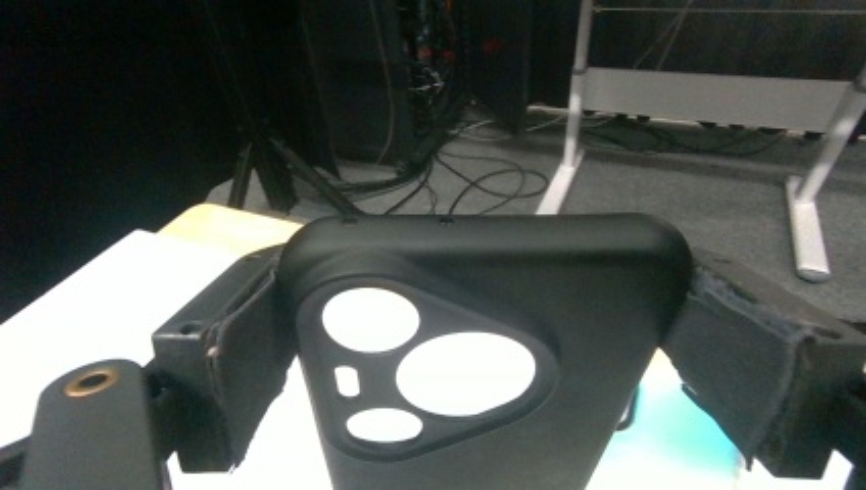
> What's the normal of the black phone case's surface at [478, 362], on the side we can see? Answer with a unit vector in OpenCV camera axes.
x=0.03, y=0.50, z=-0.87
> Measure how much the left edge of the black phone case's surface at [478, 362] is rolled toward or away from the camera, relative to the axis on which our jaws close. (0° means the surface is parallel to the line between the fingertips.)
2° toward
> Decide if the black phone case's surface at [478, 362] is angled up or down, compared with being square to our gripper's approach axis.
Down
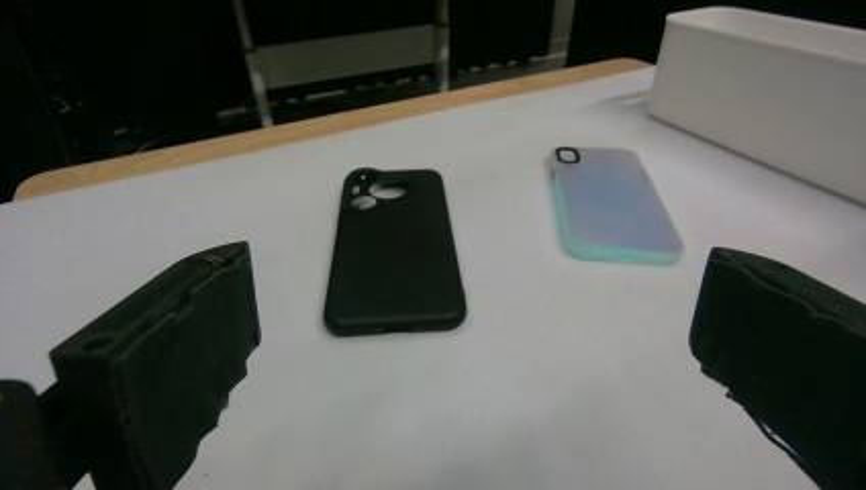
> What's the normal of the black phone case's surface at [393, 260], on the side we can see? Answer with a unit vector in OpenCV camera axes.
x=0.01, y=-0.78, z=-0.63
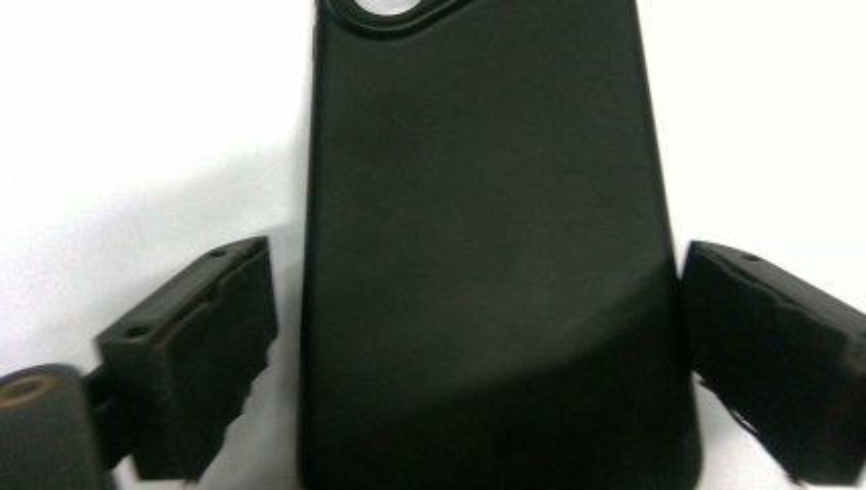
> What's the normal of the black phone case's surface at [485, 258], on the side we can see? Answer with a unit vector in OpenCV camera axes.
x=-0.03, y=-0.18, z=-0.98
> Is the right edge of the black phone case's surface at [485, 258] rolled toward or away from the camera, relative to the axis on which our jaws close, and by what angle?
2° toward
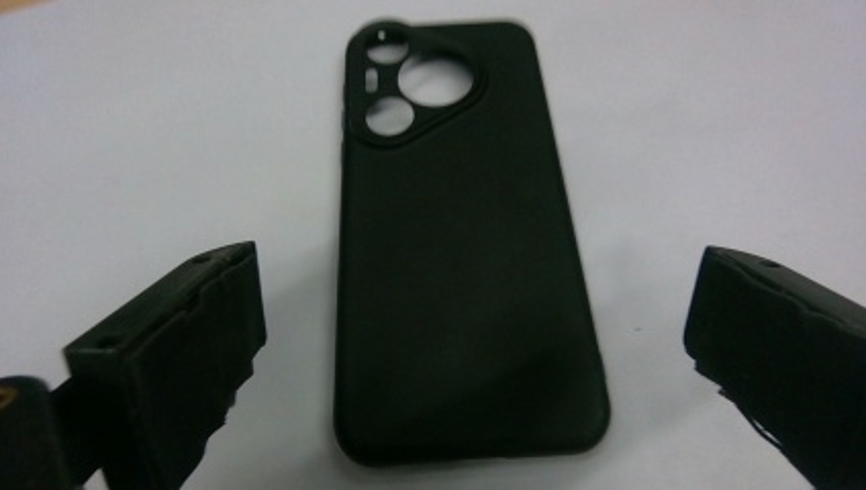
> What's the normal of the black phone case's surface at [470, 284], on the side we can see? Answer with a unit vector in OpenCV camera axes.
x=-0.02, y=-0.39, z=-0.92
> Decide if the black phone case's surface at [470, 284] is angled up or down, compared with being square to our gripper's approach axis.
Up
